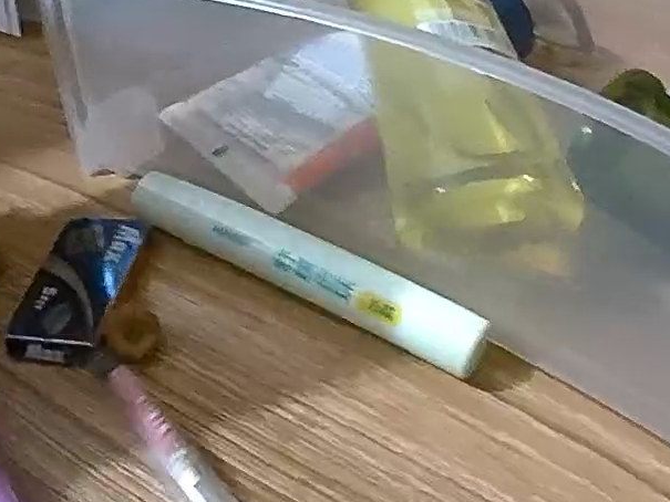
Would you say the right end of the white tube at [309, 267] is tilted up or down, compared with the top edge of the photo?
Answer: Down.
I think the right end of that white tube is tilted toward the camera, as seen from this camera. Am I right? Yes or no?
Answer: Yes.
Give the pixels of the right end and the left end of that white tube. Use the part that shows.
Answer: [481, 354] and [135, 186]
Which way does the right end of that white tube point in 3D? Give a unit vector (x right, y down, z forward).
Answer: (0.83, 0.40, -0.40)
